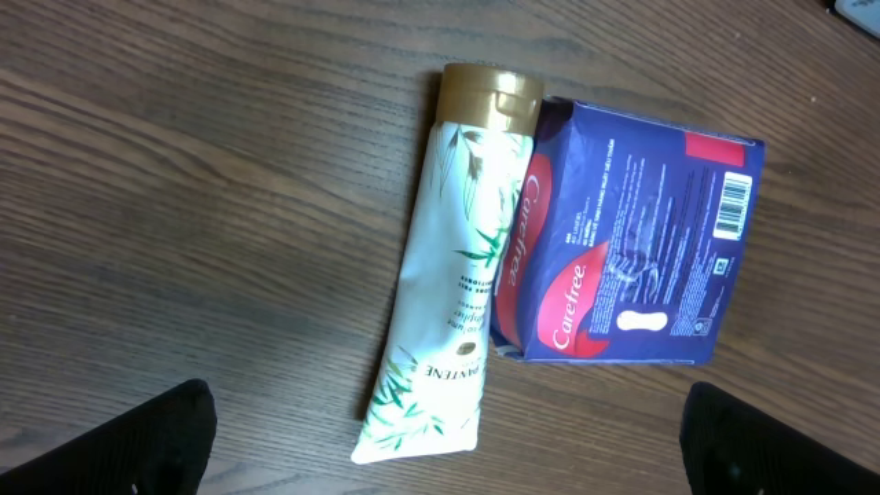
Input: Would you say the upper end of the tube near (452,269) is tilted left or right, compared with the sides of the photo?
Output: right
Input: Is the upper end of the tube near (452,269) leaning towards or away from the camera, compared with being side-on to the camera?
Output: towards the camera
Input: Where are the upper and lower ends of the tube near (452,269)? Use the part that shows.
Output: (499,69) and (404,474)
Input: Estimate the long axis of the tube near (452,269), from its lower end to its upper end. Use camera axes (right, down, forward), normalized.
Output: (0.21, -0.94, -0.27)
